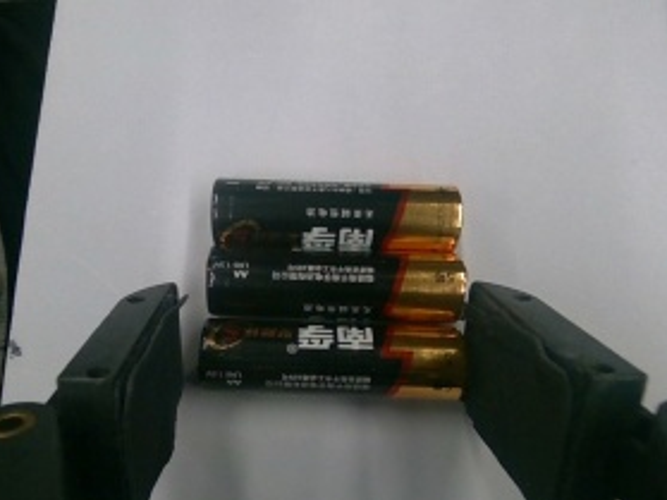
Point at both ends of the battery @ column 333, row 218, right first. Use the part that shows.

column 461, row 221 and column 211, row 215

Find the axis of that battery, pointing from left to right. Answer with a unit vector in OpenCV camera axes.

x=1.00, y=0.03, z=0.07

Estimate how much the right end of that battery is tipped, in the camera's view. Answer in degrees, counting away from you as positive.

4

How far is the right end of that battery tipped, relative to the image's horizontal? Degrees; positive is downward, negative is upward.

1

